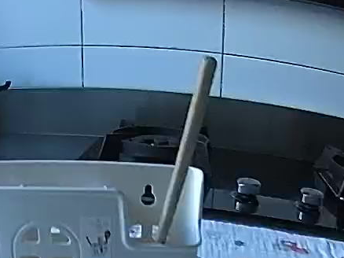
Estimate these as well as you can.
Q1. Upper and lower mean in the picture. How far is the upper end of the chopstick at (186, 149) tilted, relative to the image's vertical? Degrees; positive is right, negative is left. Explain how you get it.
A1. Ends: upper (210, 56); lower (159, 242)
Result: 16

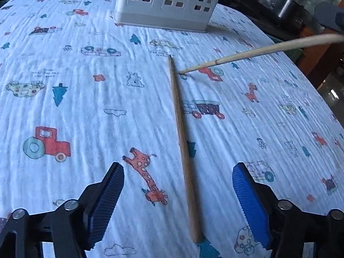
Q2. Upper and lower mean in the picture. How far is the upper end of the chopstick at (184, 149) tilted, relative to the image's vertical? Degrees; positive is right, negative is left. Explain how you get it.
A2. Ends: upper (170, 55); lower (198, 242)
Result: -9

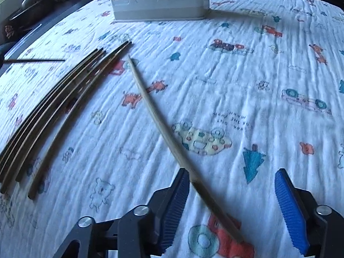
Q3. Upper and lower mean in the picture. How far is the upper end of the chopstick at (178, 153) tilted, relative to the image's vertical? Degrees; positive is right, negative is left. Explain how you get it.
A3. Ends: upper (126, 57); lower (240, 242)
Result: -32

